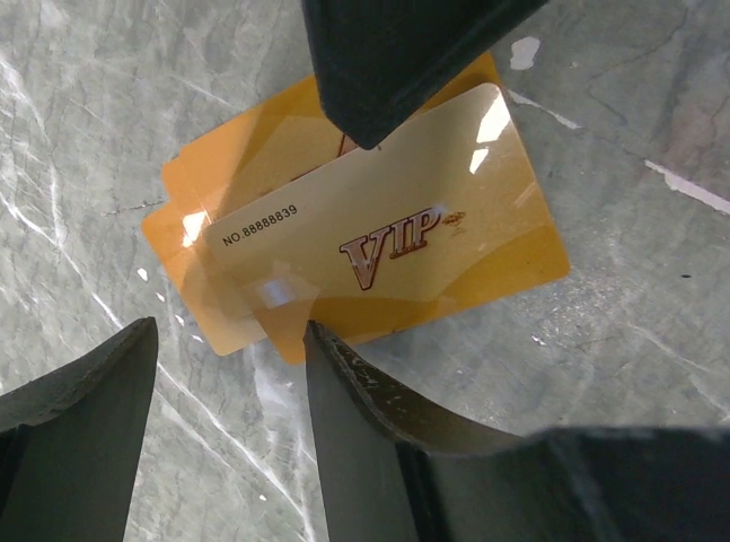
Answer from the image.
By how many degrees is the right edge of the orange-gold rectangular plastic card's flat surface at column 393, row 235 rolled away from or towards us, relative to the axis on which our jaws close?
towards us by 18 degrees

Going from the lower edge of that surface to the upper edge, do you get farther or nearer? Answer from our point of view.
nearer

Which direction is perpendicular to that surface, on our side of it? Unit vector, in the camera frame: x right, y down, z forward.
(-0.11, 0.33, -0.94)

